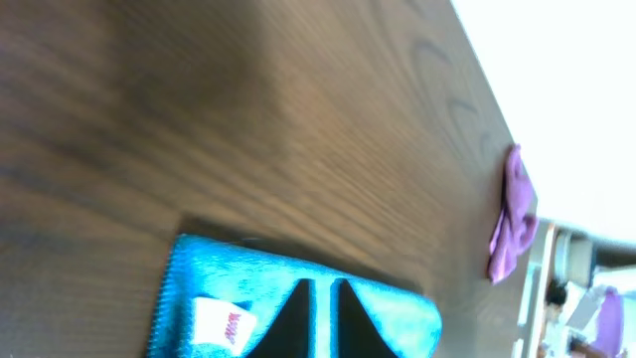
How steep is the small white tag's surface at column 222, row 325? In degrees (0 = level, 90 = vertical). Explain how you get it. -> Normal (right, down, forward): [0.68, 0.01, -0.73]
Up: [0.72, 0.08, -0.69]
Result: 5 degrees
